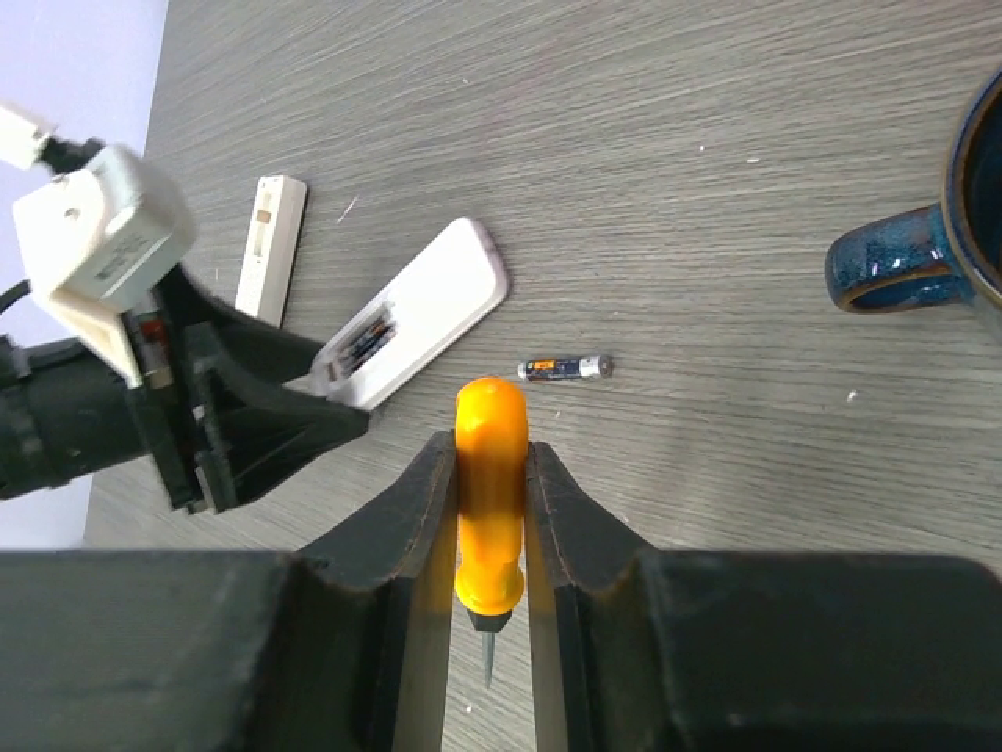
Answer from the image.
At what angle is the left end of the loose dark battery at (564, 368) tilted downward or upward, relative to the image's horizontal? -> 4 degrees down.
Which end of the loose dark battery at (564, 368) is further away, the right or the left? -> Left.
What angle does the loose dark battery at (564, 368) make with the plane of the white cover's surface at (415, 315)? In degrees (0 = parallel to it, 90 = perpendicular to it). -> 4 degrees.
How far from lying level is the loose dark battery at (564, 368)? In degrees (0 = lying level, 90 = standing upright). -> 1 degree.
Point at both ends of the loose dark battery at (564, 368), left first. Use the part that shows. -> (517, 371) and (613, 365)
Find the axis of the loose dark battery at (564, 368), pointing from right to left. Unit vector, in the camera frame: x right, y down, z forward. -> [-0.77, 0.05, 0.64]
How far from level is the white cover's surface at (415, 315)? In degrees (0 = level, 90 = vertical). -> 6 degrees.
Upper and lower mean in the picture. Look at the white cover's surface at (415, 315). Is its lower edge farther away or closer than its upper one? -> Closer.
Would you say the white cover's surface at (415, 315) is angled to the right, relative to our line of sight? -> No.
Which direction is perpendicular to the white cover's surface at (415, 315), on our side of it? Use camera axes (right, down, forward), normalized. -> [-0.58, -0.18, -0.79]
